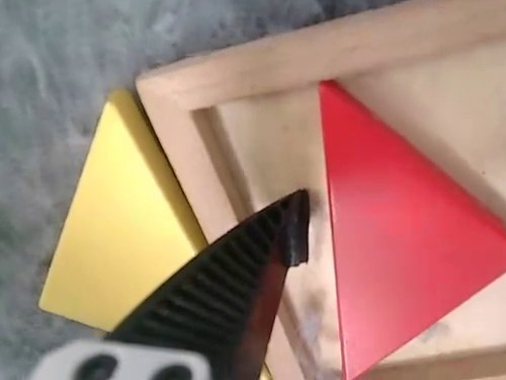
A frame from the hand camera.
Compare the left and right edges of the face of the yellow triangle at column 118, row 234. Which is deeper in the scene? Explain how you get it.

Normal (right, down, forward): (-0.16, 0.57, -0.81)
Result: Left.

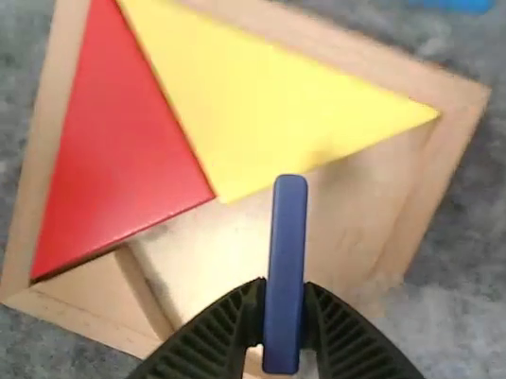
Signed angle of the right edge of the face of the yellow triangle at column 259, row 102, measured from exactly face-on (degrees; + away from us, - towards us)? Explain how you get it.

Normal (right, down, forward): (-0.22, 0.13, -0.97)
Result: -12

